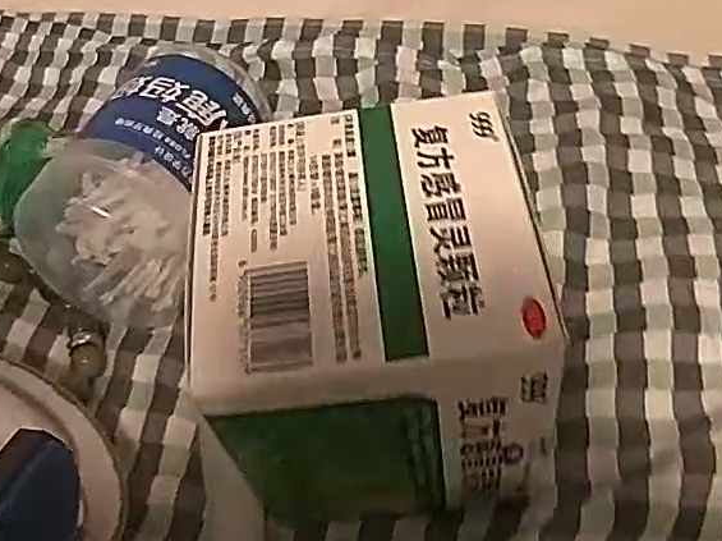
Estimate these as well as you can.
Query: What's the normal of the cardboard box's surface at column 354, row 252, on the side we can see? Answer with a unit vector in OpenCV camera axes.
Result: (-0.13, -0.56, -0.82)
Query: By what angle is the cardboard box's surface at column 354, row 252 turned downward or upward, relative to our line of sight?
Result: 36 degrees up
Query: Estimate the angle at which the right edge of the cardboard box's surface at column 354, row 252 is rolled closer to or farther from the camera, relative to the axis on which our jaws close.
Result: 5 degrees closer
